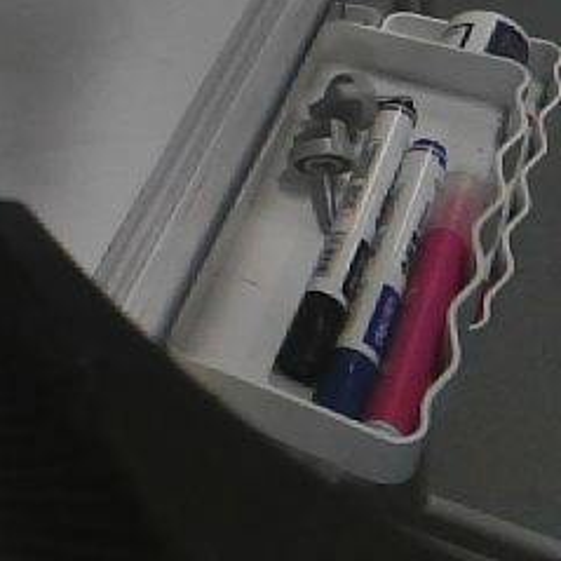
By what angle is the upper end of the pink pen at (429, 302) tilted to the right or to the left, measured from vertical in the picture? To the right by 17 degrees.
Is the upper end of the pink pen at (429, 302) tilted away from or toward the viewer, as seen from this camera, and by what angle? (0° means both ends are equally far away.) Away from the viewer by 42 degrees.
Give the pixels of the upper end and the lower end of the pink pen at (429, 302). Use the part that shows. (469, 175) and (388, 431)
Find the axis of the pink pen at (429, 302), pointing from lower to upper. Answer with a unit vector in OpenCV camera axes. x=0.32, y=-0.70, z=0.64
